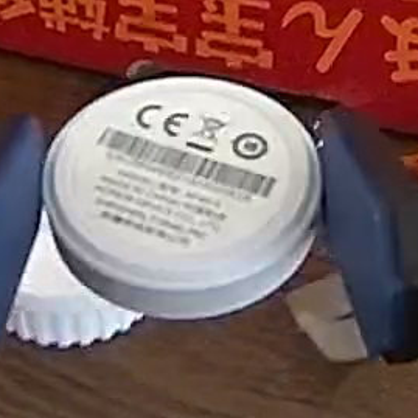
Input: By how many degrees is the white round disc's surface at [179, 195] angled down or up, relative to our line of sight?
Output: 41 degrees up.
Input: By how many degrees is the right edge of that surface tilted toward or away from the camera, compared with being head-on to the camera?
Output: 7 degrees toward.
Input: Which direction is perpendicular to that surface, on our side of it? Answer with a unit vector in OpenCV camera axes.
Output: x=-0.08, y=-0.64, z=-0.77
